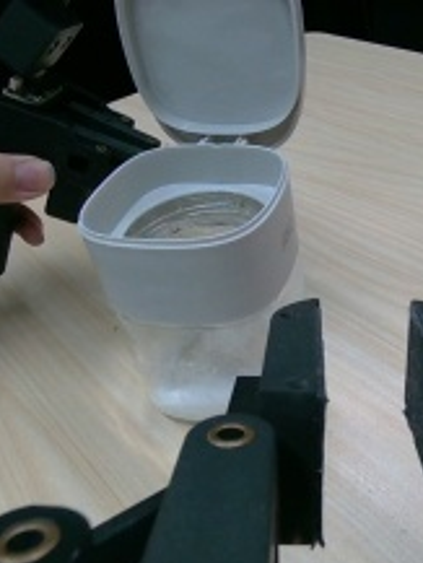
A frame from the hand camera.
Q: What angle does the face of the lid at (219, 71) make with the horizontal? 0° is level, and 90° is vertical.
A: 81 degrees
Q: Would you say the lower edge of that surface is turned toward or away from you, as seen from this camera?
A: Away
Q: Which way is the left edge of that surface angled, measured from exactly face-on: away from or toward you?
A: Away
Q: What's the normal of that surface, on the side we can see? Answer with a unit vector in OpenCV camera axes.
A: (-0.38, 0.50, -0.78)
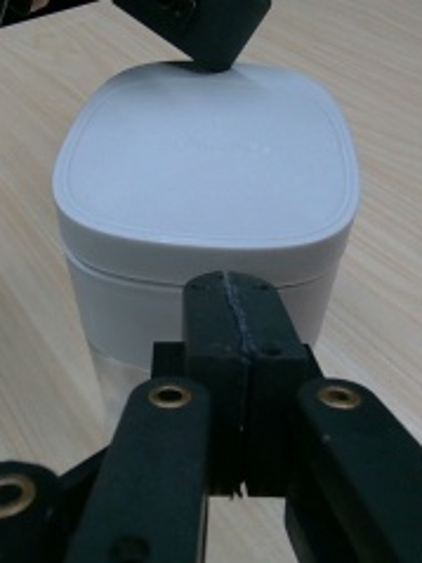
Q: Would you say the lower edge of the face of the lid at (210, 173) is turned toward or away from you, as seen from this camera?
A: Toward
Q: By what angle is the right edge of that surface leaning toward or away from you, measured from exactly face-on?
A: 4 degrees away
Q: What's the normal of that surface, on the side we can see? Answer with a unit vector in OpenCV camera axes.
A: (0.05, -0.63, -0.77)
